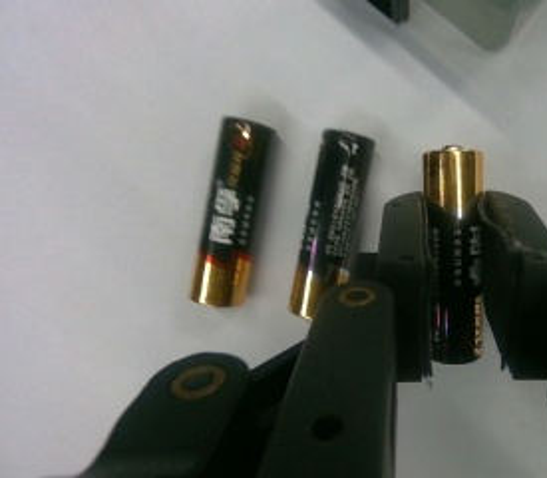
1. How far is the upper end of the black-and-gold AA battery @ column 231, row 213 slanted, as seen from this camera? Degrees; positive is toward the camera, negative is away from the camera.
6
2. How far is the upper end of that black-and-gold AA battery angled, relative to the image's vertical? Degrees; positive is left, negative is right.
-9
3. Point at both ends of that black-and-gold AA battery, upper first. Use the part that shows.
column 245, row 120 and column 216, row 306
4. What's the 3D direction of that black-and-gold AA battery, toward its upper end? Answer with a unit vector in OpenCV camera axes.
x=0.15, y=-0.98, z=-0.14
